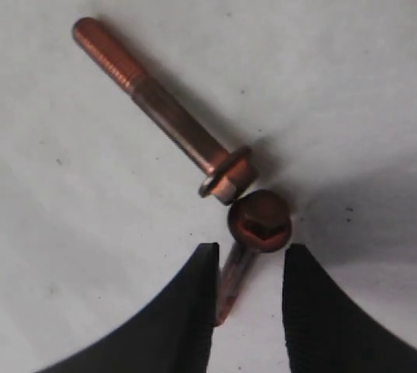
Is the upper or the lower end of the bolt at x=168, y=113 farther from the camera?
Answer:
The upper end.
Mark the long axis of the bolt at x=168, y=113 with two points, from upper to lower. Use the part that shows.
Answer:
x=78, y=20 and x=243, y=191
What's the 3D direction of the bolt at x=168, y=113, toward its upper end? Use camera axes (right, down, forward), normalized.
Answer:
[-0.67, -0.72, 0.18]
